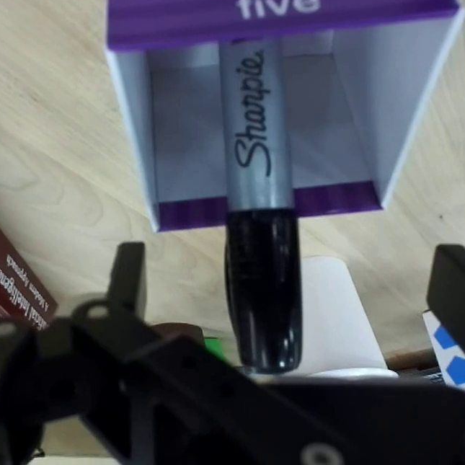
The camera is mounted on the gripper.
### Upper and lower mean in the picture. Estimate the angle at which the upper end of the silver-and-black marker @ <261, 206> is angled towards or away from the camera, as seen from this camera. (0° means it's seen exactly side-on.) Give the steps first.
Ends: upper <253, 39>; lower <268, 373>
Axis, lower to upper (right, down, forward): (-0.04, -1.00, 0.07)
Result: away by 7 degrees

